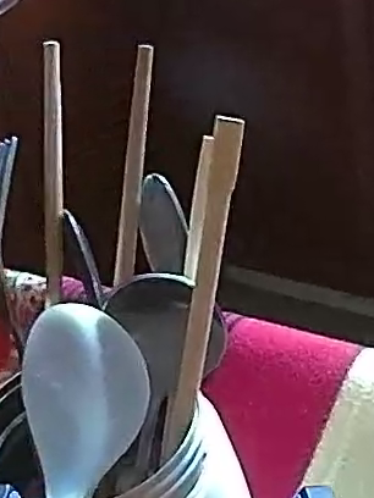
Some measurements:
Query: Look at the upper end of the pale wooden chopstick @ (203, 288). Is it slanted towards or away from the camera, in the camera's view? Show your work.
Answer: Ends: upper (230, 117); lower (175, 458)
Axis, lower to upper (right, down, forward): x=0.15, y=-0.97, z=-0.21
Result: Towards.
